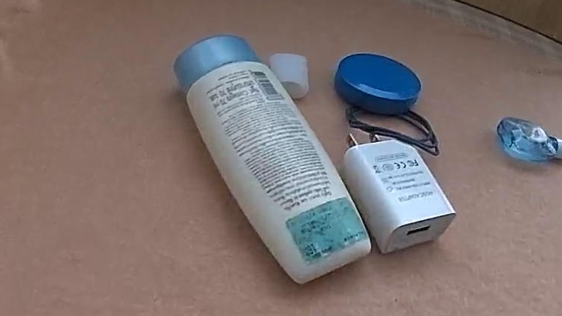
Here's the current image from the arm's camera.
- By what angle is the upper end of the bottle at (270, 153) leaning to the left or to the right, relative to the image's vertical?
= 29° left.
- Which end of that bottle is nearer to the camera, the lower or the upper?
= Lower.
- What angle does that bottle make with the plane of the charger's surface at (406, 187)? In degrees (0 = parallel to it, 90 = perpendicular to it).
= 4°.
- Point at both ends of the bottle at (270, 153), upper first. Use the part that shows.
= (205, 37) and (337, 271)
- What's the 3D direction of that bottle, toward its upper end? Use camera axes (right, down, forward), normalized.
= (-0.43, -0.75, 0.50)
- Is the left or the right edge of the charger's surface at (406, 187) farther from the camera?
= Right.
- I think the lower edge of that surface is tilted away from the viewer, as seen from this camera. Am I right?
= No.
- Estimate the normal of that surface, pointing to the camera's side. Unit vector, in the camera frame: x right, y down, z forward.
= (0.12, -0.67, -0.74)
